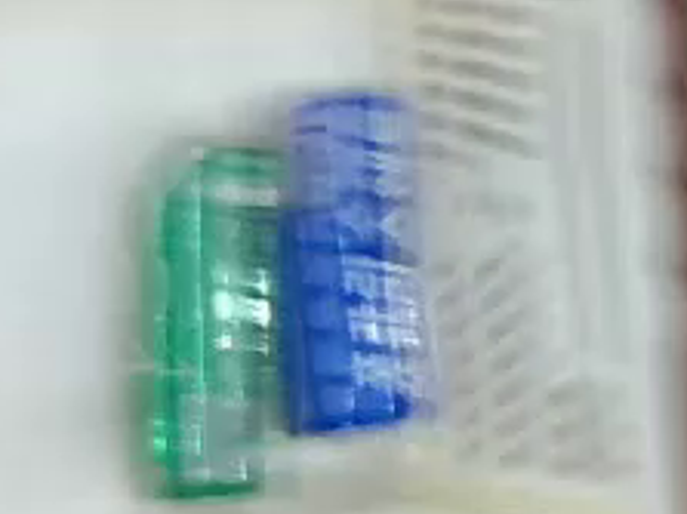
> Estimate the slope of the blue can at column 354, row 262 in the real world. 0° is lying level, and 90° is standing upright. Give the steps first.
Ends: upper column 349, row 94; lower column 364, row 430
Axis, lower to upper (right, down, forward): (-0.05, -0.99, 0.11)
Up: (0.42, -0.03, -0.91)
Result: 5 degrees.
